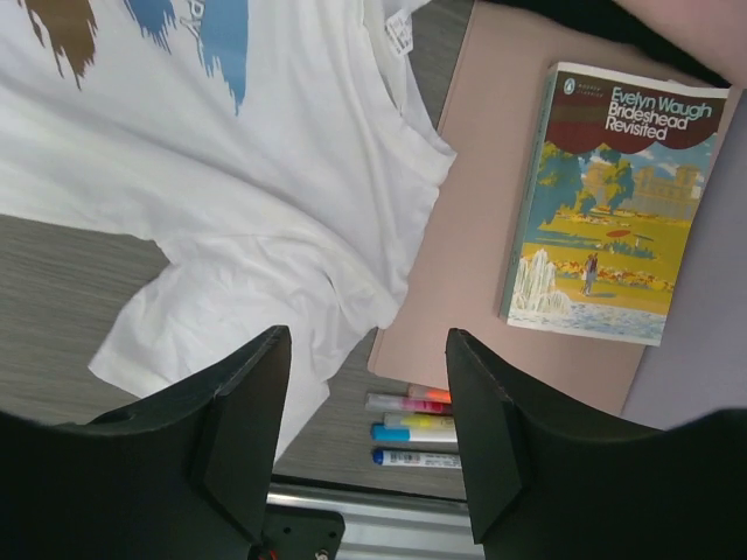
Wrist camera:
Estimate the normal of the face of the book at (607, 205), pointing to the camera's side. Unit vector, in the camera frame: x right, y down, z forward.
(0.06, 0.16, -0.99)

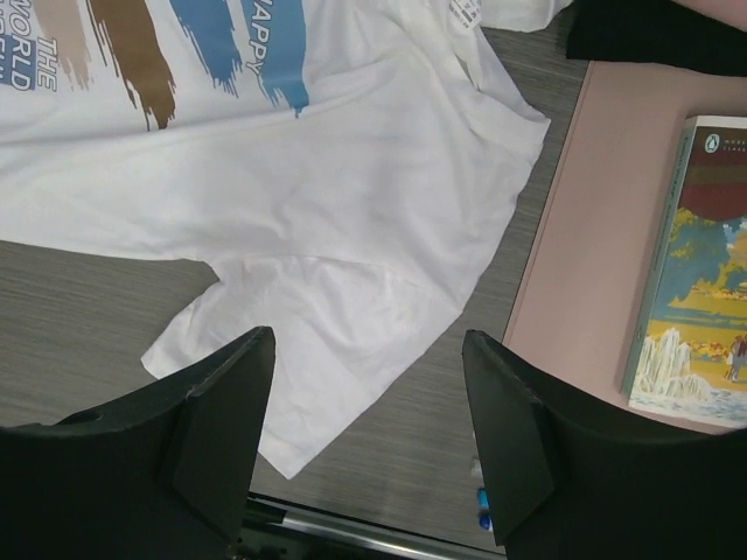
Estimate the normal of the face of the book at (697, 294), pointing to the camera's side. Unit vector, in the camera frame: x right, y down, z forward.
(-0.25, 0.19, -0.95)

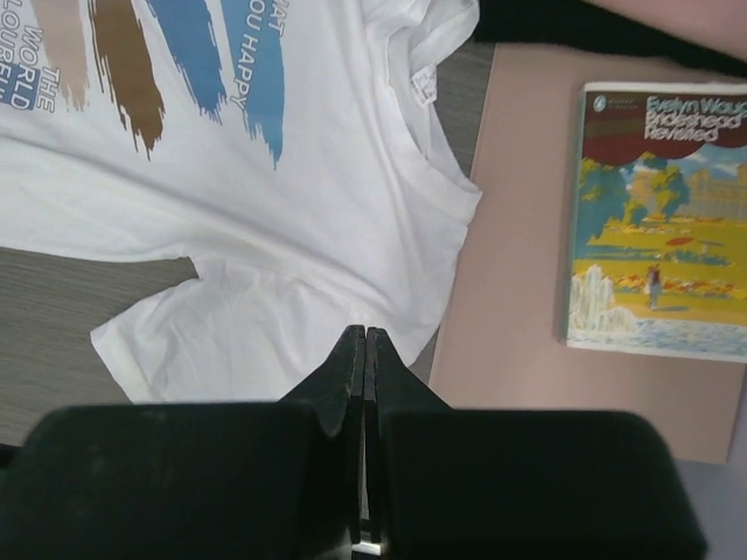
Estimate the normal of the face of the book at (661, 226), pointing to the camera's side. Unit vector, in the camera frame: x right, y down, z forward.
(-0.14, -0.01, -0.99)

